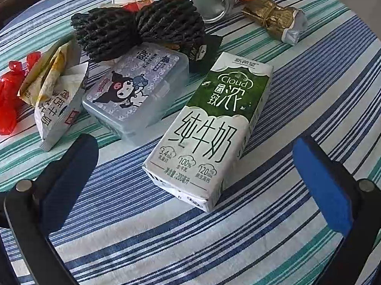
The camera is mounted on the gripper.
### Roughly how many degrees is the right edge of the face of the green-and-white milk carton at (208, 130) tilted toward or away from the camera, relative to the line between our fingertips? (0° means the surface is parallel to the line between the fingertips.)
Toward the camera by 8 deg.

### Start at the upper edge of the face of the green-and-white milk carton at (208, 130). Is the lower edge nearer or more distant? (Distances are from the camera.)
Nearer.

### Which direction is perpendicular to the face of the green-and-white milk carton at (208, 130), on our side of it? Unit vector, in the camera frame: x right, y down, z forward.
[-0.13, -0.47, -0.87]

